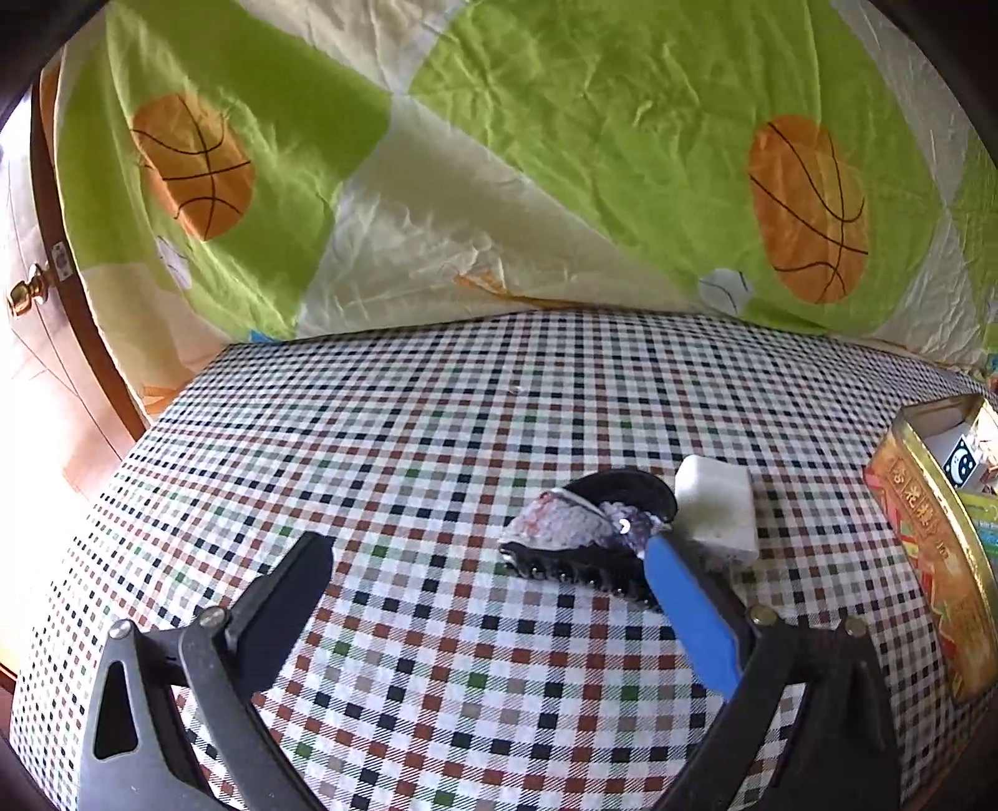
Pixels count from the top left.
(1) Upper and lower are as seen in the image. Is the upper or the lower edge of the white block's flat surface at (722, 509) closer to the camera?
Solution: the lower edge
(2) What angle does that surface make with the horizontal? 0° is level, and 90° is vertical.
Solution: 3°
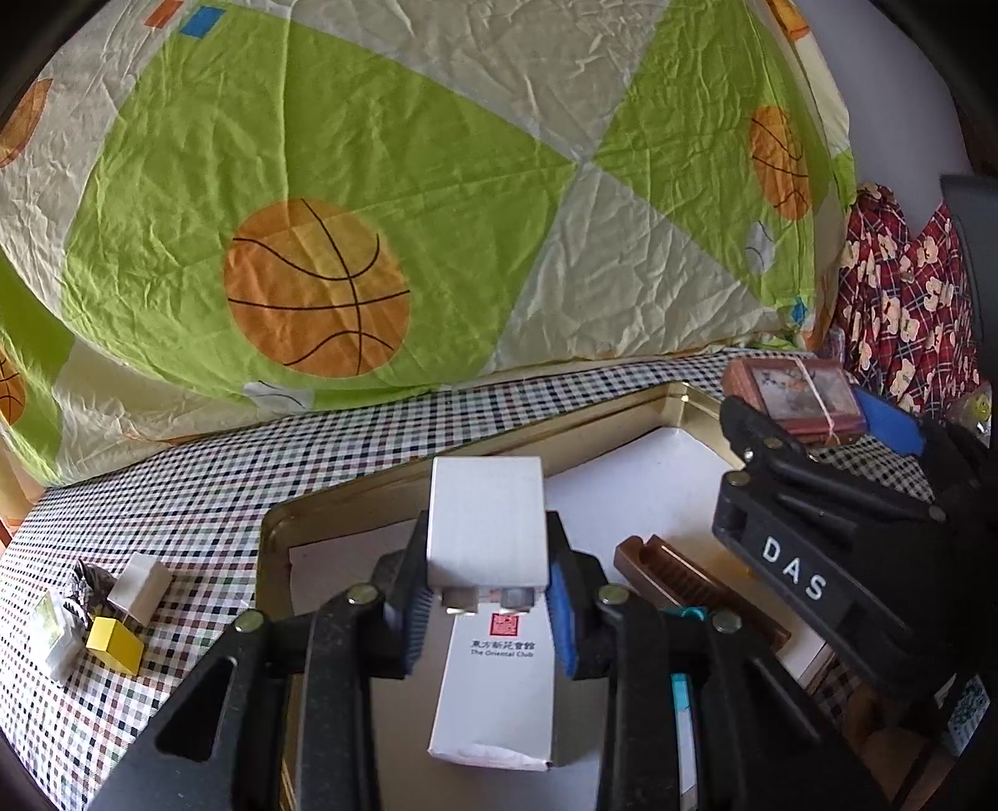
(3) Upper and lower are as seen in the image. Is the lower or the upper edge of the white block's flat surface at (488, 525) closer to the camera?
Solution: the lower edge
